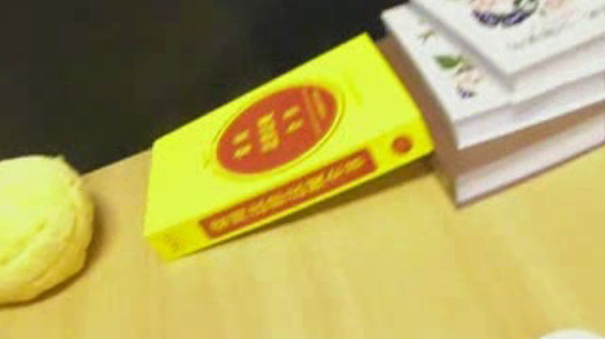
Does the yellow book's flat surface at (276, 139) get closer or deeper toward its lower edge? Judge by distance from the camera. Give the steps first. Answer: Normal (right, down, forward): x=-0.41, y=-0.70, z=-0.58
Result: Closer
